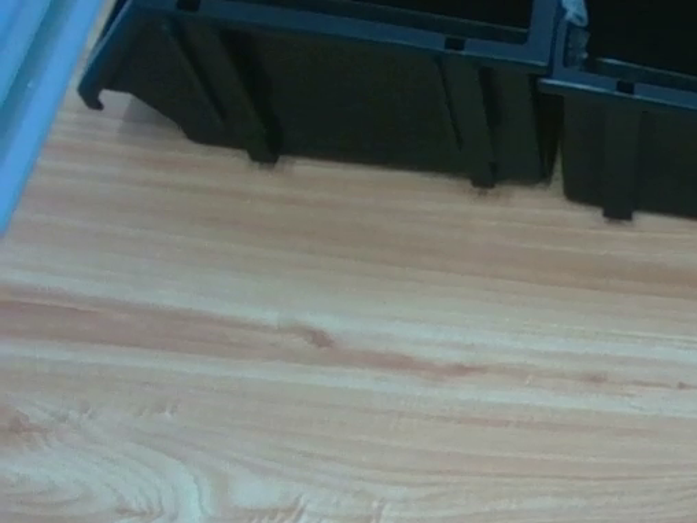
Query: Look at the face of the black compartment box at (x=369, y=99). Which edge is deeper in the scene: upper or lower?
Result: the lower edge
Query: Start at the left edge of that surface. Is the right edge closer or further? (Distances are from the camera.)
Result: closer
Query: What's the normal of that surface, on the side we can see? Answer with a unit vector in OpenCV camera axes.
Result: x=-0.17, y=0.88, z=-0.45
